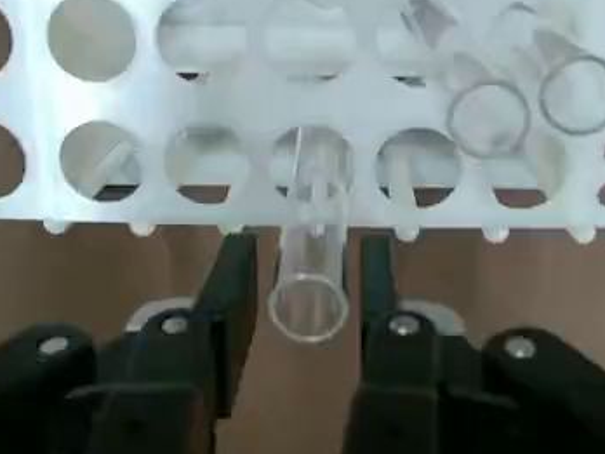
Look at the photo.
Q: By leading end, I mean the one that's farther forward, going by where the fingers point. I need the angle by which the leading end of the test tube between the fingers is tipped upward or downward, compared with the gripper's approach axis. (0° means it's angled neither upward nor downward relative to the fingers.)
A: 14 deg upward.
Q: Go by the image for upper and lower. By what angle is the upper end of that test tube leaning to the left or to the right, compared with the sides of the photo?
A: 5 deg to the right.
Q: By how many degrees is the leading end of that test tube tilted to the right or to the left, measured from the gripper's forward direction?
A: 0 deg.
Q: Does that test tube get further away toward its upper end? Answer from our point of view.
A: Yes.
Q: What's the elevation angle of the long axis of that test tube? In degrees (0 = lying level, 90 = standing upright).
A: 82 deg.
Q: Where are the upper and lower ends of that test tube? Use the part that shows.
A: column 323, row 128 and column 306, row 343
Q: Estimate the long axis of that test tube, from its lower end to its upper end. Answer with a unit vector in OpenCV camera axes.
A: x=0.06, y=-0.59, z=0.81
